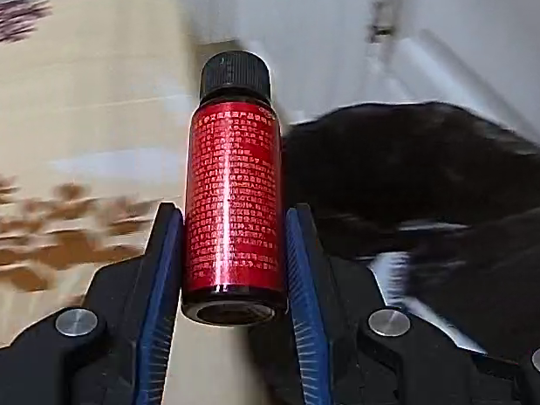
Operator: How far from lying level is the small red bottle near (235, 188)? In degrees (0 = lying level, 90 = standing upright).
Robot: 9 degrees
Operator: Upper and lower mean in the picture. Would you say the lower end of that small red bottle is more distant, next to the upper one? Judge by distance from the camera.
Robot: no
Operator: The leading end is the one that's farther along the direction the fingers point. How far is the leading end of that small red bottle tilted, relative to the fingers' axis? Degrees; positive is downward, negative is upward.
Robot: -30
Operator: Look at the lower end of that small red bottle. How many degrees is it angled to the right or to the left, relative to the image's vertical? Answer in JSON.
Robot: {"direction": "none", "degrees": 0}
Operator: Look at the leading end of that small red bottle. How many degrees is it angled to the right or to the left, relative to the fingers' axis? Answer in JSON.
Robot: {"direction": "none", "degrees": 0}
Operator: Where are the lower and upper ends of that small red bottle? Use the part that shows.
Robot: (235, 326) and (234, 50)
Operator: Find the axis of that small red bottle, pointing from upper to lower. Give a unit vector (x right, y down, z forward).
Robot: (0.05, 0.84, -0.54)
